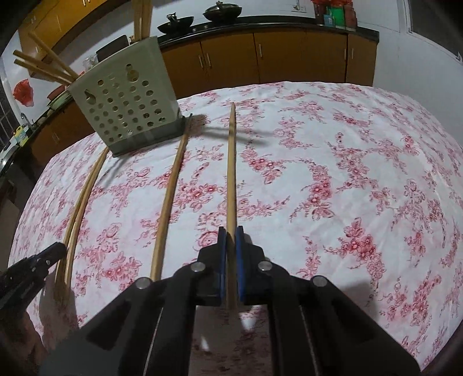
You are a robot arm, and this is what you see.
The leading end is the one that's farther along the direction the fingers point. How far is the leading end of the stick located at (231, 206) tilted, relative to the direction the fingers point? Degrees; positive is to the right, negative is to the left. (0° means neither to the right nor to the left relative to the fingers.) 1
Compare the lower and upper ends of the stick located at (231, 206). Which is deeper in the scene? upper
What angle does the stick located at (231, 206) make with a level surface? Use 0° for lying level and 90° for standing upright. 1°
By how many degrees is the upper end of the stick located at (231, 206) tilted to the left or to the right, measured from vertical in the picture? 0°
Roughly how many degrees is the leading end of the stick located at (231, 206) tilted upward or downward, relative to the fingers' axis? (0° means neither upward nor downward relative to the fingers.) 36° up
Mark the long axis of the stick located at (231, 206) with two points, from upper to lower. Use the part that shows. (232, 102) and (230, 309)
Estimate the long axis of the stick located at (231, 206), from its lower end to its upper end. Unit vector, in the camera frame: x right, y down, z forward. [0.00, -0.77, 0.63]
